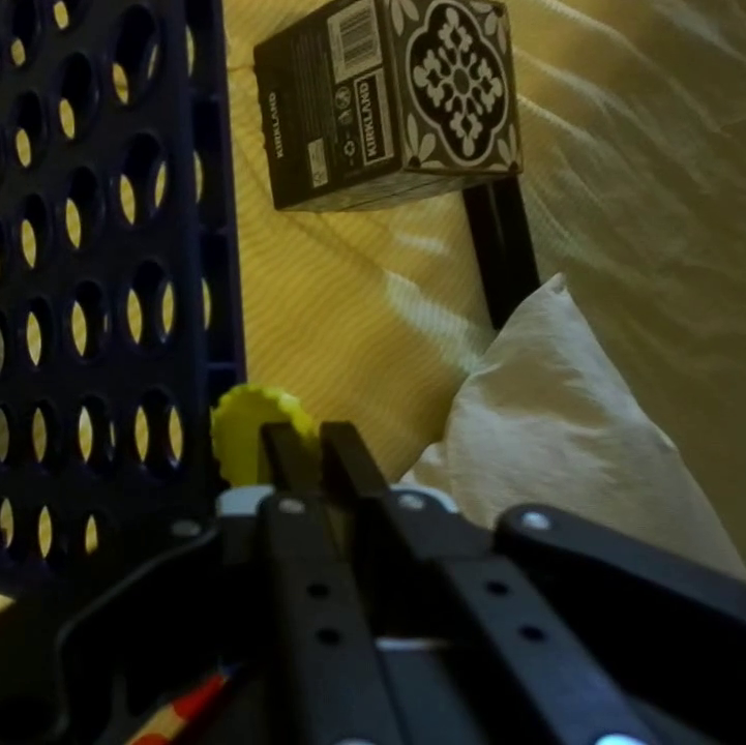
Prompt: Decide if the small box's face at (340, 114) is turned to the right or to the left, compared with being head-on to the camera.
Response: To the left.

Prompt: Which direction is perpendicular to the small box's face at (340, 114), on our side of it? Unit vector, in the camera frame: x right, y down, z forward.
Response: (-0.58, 0.17, -0.79)

